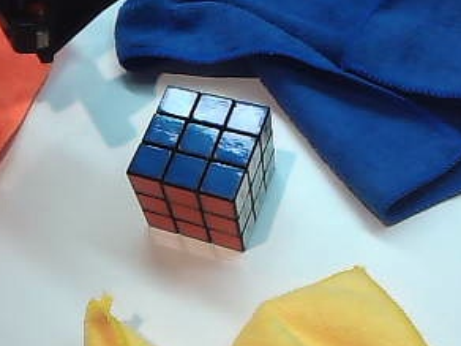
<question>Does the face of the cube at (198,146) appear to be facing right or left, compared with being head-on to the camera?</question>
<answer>left</answer>
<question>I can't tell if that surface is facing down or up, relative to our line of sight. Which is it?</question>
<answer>up</answer>
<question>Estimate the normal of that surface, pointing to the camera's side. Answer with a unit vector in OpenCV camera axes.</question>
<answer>(-0.09, -0.51, -0.85)</answer>
